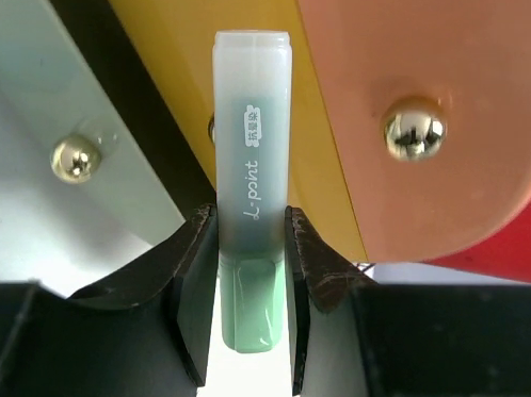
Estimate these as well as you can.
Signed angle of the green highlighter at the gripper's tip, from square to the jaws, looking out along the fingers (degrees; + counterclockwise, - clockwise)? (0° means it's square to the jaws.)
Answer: -2
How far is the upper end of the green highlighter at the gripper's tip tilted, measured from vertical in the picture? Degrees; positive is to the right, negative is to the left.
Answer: 1
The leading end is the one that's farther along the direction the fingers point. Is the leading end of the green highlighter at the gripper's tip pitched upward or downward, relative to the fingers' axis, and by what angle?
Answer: up by 64 degrees
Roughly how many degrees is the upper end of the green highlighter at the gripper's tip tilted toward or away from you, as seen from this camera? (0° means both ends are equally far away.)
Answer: toward by 31 degrees
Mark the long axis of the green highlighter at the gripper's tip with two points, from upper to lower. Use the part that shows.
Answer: (252, 31) and (249, 352)
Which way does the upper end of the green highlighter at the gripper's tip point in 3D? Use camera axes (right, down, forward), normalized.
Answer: x=0.02, y=-0.88, z=-0.47
